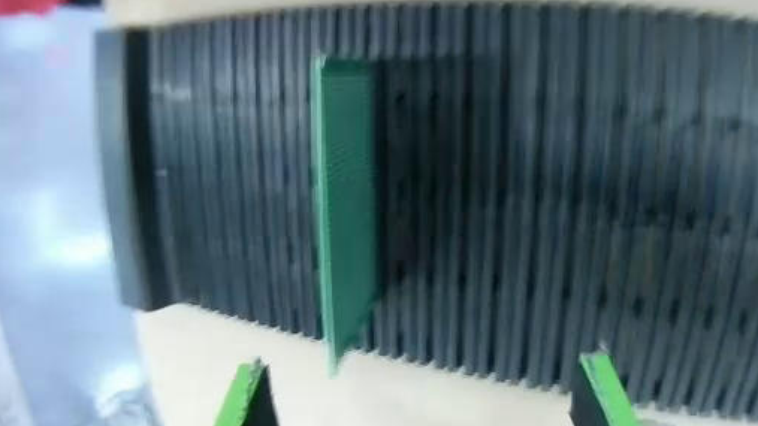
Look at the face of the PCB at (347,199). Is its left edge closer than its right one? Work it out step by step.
Normal (right, down, forward): (0.96, 0.06, -0.26)
Result: yes
